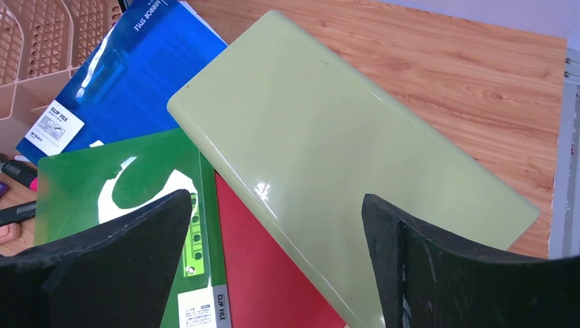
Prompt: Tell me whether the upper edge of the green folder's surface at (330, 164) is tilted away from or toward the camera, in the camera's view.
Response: away

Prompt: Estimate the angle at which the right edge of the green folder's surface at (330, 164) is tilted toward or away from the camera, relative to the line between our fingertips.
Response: 11 deg toward

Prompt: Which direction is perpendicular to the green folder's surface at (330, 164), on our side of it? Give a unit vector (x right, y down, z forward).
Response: x=-0.20, y=-0.25, z=-0.95

